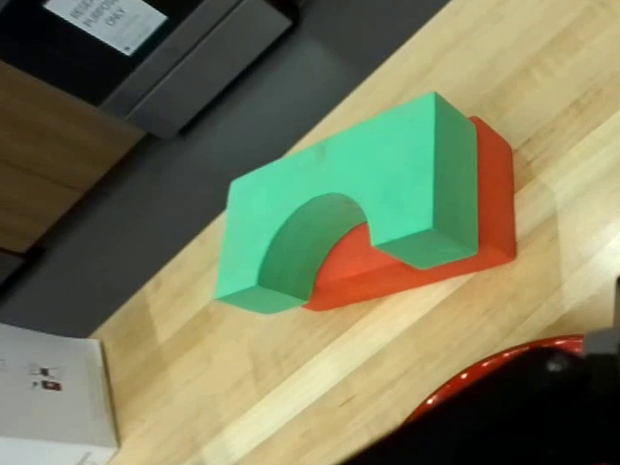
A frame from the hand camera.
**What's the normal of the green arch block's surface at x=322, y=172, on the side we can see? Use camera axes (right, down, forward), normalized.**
[-0.74, -0.34, -0.58]

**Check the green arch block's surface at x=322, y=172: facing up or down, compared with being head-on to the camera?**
up

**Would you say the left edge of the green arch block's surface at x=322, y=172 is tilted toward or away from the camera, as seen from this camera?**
away

